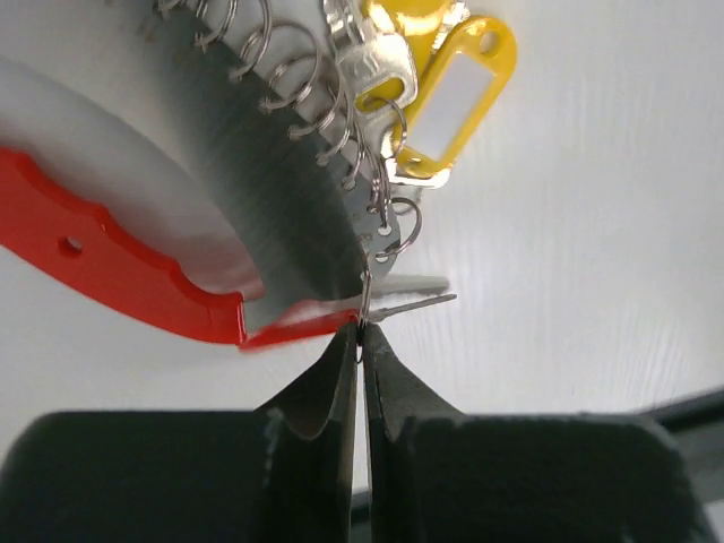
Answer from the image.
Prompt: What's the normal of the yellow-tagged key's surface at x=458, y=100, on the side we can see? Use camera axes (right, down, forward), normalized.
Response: x=0.20, y=0.62, z=-0.76

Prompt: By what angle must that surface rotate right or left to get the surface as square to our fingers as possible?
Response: turn it left by 12 degrees

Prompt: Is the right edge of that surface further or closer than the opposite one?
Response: further

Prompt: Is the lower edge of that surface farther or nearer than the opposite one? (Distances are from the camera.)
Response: farther

